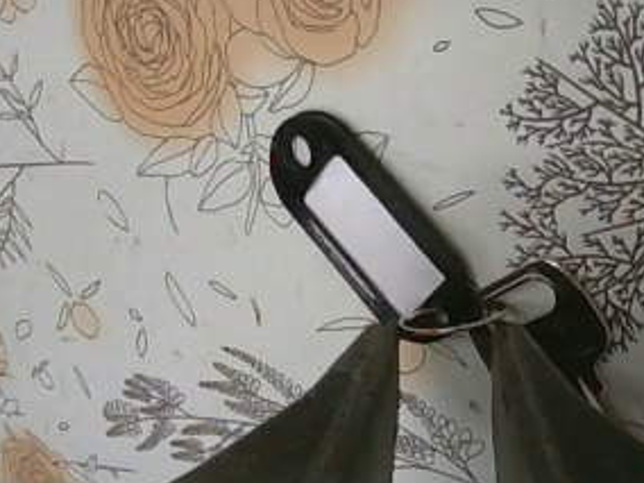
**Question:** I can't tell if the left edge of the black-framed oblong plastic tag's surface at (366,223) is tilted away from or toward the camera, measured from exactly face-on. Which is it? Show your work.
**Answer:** Normal (right, down, forward): (-0.63, 0.34, -0.70)
Result: Away

